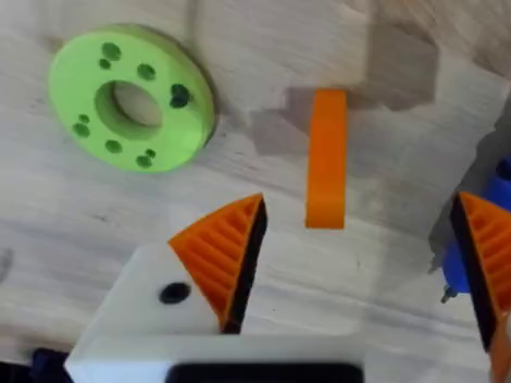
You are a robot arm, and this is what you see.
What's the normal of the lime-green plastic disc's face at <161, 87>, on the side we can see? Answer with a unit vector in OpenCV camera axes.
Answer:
x=-0.18, y=0.57, z=-0.80
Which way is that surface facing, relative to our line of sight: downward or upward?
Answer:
downward
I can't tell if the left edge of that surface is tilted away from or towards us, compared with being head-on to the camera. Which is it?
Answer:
away from us
